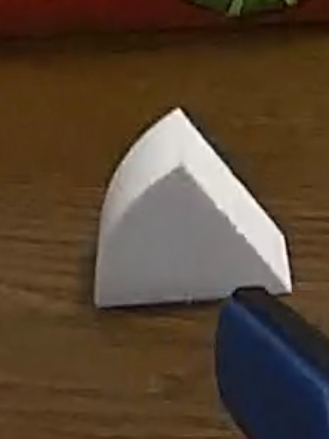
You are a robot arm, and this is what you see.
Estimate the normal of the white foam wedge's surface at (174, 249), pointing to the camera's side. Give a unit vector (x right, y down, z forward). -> (-0.02, 0.62, -0.78)
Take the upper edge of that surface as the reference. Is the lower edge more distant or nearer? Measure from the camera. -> more distant
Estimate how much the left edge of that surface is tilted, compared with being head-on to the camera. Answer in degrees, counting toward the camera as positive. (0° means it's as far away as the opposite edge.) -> -1
